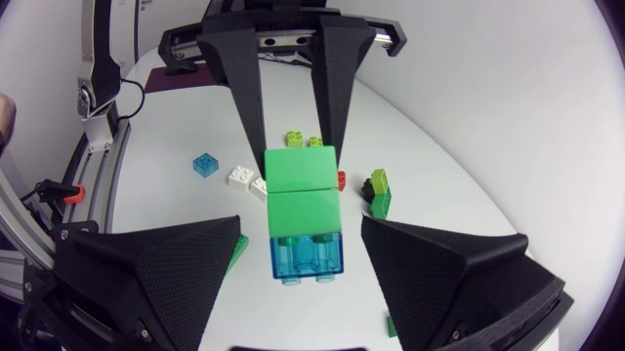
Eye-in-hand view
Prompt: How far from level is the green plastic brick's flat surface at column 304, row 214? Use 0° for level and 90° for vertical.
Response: 41°

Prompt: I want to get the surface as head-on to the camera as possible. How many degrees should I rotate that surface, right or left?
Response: turn it left by 1°

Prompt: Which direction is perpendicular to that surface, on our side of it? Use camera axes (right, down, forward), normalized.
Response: [0.05, -0.13, -0.99]

